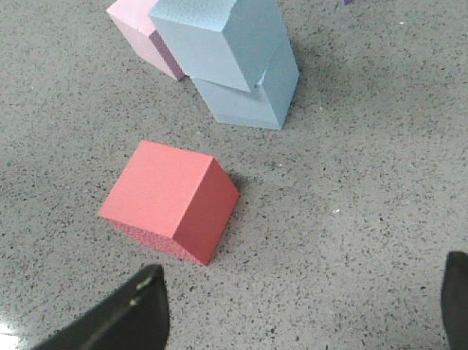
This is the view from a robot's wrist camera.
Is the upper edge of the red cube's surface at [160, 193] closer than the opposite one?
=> Nope.
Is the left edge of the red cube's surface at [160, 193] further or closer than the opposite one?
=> Further.
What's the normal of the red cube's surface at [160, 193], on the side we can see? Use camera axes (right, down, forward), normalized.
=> [-0.31, -0.46, -0.83]
